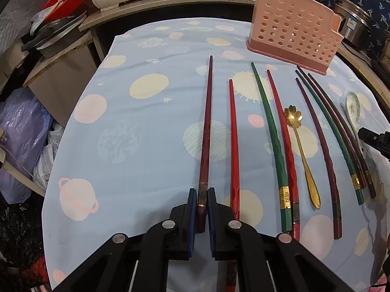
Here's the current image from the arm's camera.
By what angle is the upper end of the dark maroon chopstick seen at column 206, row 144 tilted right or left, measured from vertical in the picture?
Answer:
Right by 4 degrees
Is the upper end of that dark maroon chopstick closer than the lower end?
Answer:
No
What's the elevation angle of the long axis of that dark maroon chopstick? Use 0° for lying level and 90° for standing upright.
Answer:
1 degree
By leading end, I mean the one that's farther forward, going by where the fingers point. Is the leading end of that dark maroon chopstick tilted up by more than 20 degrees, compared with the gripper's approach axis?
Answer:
Yes
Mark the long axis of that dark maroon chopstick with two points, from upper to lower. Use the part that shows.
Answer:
column 211, row 55 and column 200, row 233
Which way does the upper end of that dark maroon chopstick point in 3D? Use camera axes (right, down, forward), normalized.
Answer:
x=0.09, y=-0.85, z=0.52
